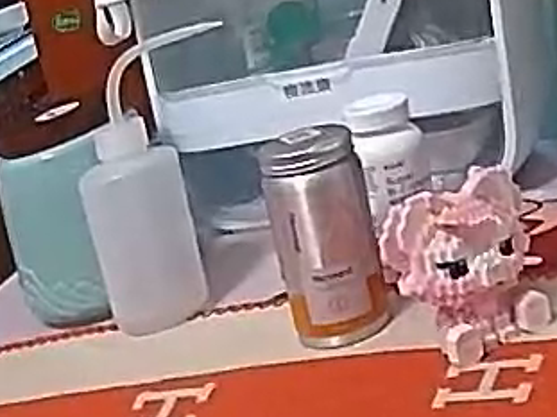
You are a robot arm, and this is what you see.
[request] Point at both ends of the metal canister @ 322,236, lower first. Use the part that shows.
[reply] 345,343 and 302,129
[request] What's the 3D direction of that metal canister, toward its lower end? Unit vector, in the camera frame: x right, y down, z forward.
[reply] [0.23, 0.95, 0.22]
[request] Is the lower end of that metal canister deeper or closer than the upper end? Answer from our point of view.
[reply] deeper
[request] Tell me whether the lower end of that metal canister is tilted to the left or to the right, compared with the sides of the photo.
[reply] to the right
